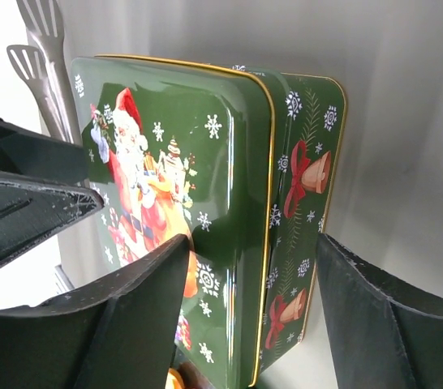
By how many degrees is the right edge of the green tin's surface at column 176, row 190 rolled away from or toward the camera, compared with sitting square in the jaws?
43° toward the camera
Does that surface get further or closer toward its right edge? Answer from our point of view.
closer
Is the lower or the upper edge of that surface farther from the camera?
the lower edge
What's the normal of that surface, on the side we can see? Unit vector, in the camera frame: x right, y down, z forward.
(-0.75, 0.26, -0.60)
